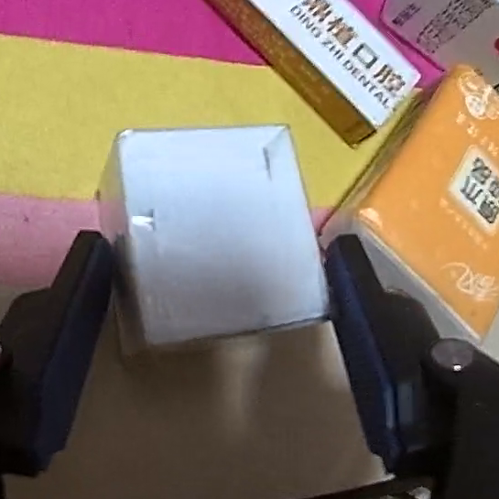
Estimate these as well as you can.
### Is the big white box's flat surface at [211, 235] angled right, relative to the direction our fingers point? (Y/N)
Y

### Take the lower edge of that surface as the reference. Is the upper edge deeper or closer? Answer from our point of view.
Deeper.

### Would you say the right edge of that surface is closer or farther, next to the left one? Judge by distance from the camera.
Farther.

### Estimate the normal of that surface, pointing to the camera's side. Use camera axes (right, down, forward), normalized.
[0.30, -0.22, -0.93]

